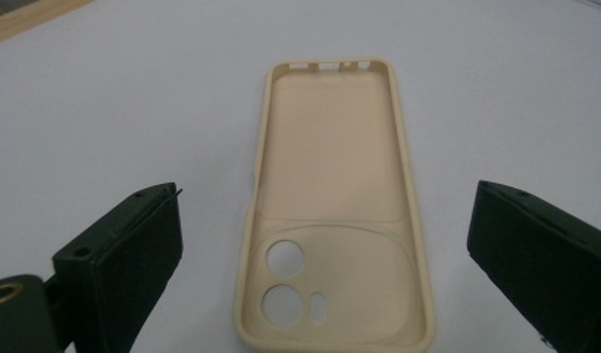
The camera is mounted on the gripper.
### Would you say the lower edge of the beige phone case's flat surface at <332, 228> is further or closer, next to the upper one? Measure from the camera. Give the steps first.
Normal (right, down, forward): (-0.06, -0.52, -0.85)
Result: closer

